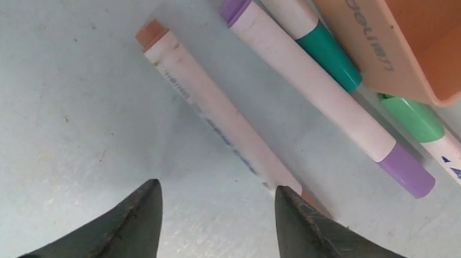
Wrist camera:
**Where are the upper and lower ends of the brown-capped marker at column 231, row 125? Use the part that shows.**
column 140, row 28 and column 321, row 220

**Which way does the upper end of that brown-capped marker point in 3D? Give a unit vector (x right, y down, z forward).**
x=-0.65, y=-0.68, z=-0.34

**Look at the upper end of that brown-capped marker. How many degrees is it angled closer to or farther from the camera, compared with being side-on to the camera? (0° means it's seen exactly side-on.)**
22 degrees closer

